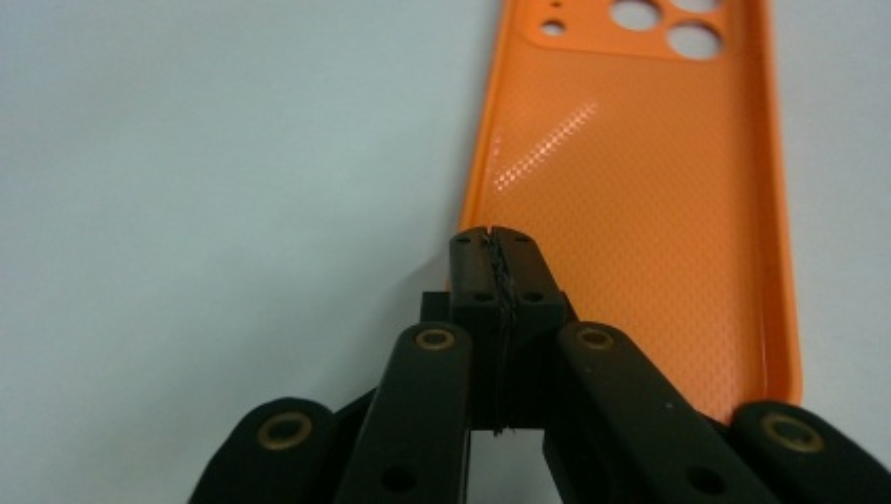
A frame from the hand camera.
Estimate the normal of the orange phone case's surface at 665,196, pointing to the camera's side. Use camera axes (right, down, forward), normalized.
x=-0.06, y=-0.39, z=-0.92
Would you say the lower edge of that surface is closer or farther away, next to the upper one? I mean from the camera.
Closer
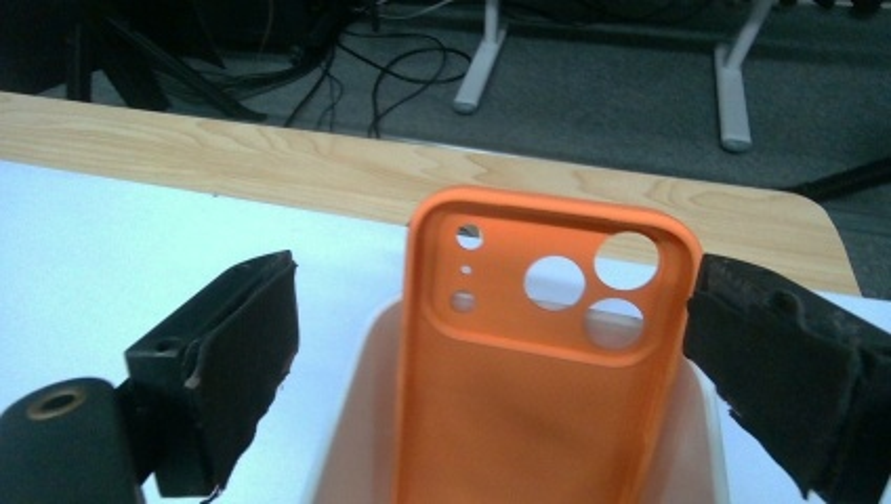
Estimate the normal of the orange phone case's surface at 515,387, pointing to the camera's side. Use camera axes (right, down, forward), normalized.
x=-0.19, y=0.23, z=-0.95
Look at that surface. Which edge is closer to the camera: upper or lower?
Upper
